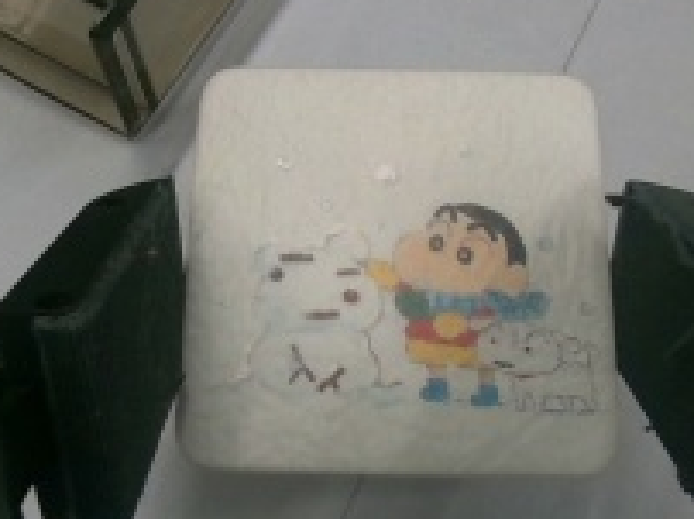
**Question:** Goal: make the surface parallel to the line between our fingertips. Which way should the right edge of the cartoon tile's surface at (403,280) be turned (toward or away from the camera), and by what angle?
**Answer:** Turn it 2° away from the camera

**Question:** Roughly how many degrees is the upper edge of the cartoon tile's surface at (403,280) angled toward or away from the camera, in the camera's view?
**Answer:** 16° away from the camera

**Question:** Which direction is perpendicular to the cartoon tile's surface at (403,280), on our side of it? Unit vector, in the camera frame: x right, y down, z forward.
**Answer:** [-0.03, -0.30, -0.95]

